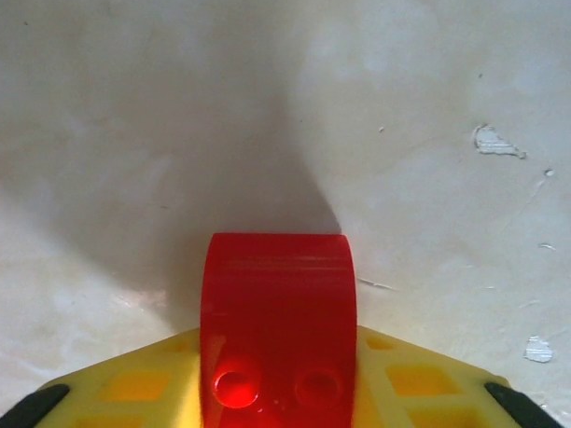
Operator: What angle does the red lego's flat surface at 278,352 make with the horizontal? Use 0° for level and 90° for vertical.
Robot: 13 degrees
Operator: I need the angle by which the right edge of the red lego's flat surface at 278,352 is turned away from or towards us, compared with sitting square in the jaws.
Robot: 2 degrees towards
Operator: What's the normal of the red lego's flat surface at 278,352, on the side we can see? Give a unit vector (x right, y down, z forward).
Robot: [0.01, -0.01, -1.00]
